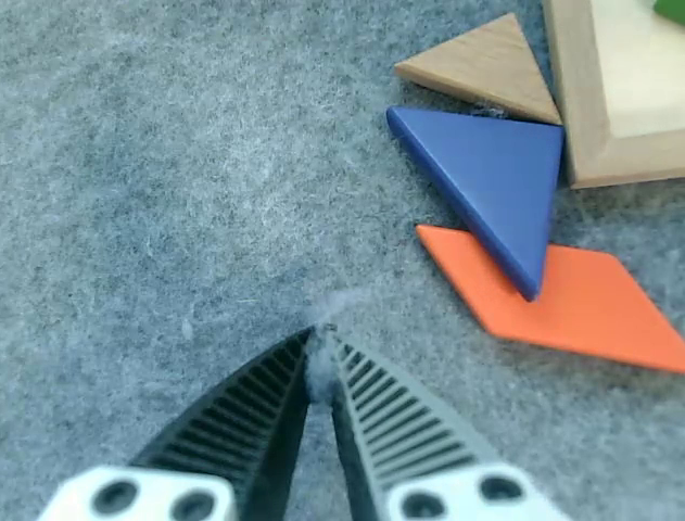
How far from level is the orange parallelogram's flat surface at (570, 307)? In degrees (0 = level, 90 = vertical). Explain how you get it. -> Normal (right, down, forward): [-0.21, -0.16, -0.96]
Up: [-0.23, -0.13, -0.97]
Result: 2 degrees
